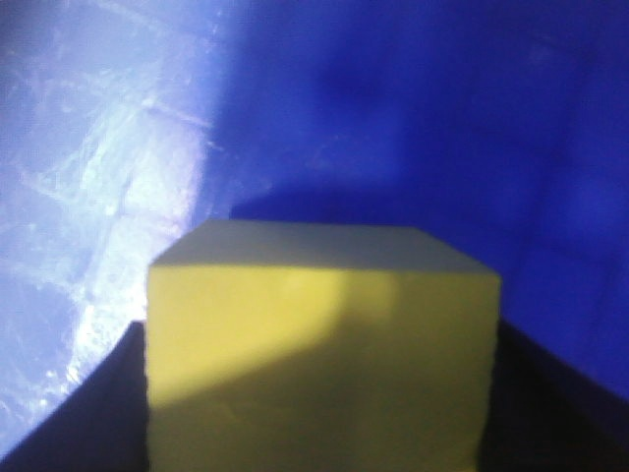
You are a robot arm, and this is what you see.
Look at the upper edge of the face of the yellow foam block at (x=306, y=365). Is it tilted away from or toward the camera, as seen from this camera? toward the camera
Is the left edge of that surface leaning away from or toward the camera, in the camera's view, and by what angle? 2° toward the camera
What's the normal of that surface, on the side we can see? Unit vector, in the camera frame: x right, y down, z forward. [0.05, 0.10, -0.99]
